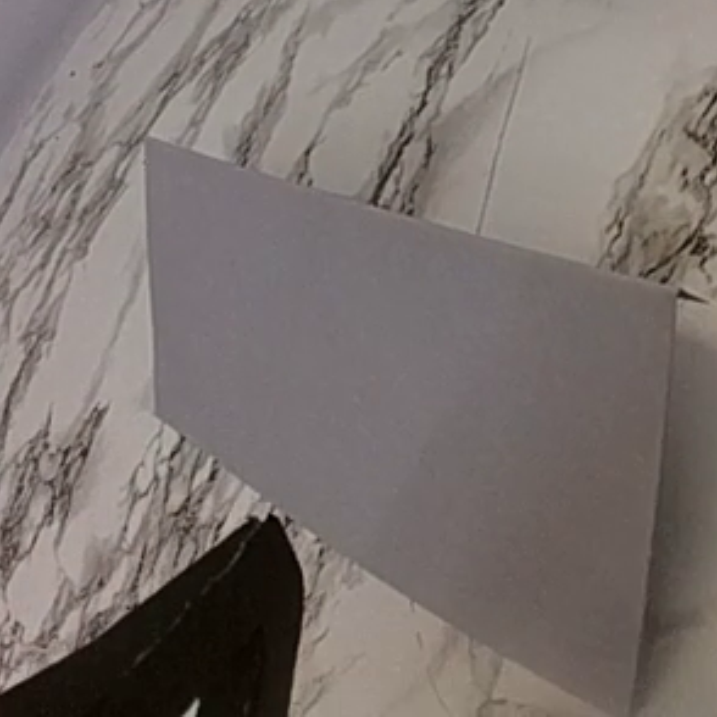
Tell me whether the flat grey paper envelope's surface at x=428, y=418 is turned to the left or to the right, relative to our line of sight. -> left
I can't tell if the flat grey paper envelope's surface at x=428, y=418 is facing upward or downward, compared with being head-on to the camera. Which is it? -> down
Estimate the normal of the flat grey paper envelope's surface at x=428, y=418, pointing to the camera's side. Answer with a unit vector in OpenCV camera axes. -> x=-0.78, y=0.27, z=-0.57
